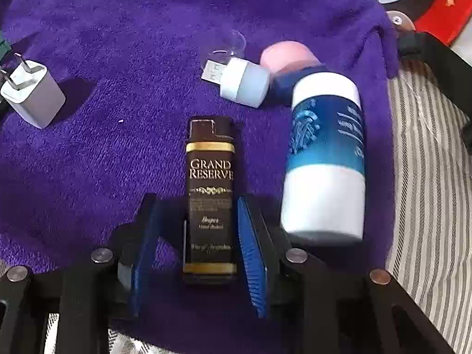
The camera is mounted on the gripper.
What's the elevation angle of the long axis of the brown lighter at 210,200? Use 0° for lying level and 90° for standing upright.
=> 2°
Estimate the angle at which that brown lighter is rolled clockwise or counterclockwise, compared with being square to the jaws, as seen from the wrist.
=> clockwise by 2°
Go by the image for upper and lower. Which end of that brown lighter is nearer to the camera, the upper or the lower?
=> lower
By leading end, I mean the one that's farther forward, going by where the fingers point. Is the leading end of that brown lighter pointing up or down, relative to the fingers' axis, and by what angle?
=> up by 48°
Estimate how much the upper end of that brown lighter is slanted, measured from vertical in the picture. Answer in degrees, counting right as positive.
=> 1
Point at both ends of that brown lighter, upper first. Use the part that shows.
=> 211,116 and 208,283
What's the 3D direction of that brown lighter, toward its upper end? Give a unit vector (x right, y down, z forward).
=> x=-0.02, y=-0.95, z=0.30
